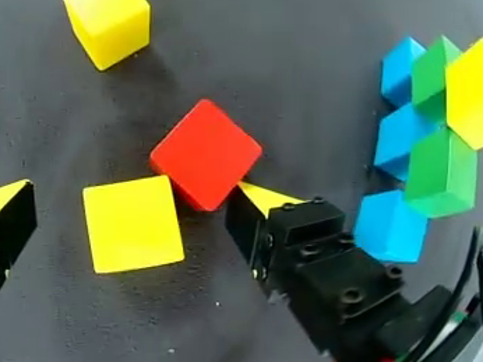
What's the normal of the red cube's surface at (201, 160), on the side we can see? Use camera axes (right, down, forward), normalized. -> x=0.27, y=-0.07, z=-0.96
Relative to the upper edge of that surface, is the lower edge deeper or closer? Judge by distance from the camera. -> Closer
